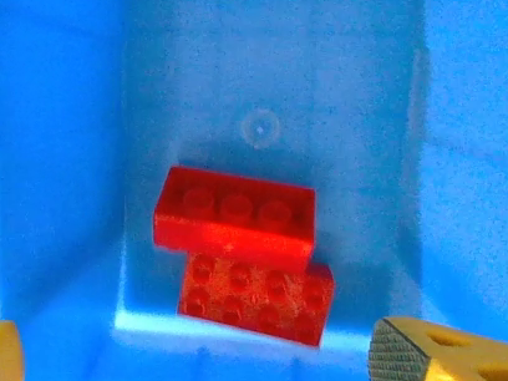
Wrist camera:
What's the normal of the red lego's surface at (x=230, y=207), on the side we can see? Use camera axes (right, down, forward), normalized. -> x=0.17, y=-0.73, z=-0.66
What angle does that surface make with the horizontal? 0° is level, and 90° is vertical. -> 61°
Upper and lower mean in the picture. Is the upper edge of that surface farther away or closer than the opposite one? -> farther away
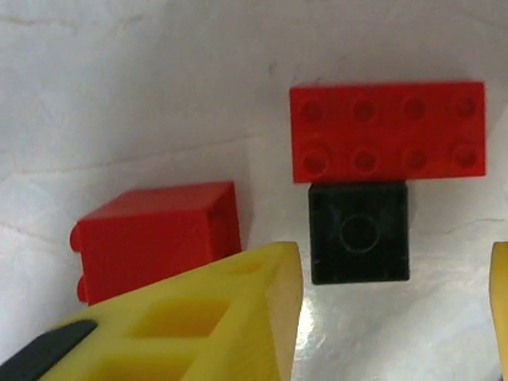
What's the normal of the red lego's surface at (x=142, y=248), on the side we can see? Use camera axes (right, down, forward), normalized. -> x=-0.20, y=0.27, z=-0.94
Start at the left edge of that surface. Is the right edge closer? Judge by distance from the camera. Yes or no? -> yes
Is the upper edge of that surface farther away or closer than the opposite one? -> closer
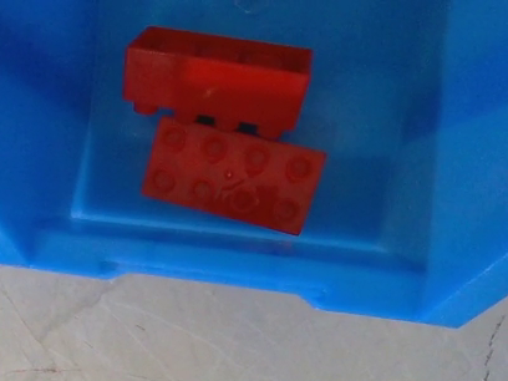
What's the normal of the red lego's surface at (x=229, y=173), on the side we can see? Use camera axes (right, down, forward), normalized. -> x=0.04, y=-0.03, z=-1.00
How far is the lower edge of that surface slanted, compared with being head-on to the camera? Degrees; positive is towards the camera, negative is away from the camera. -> 4
